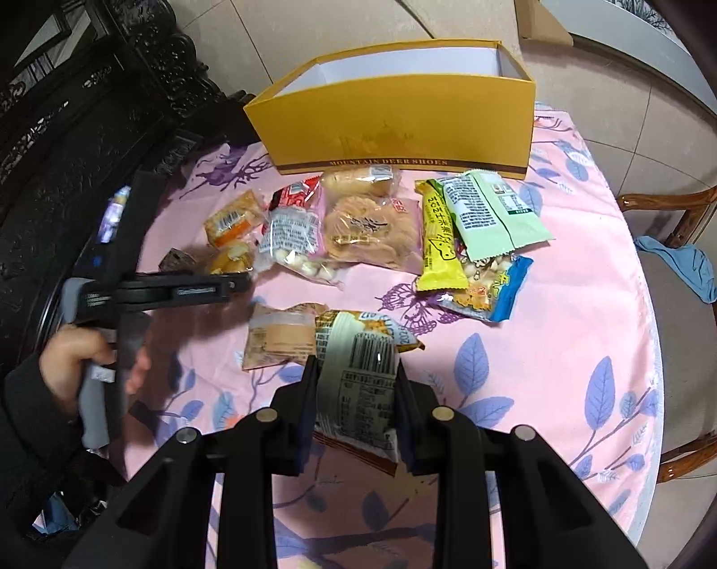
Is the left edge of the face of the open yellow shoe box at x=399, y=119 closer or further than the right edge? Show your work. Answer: Normal (right, down, forward): (-0.29, 0.87, -0.41)
Result: further
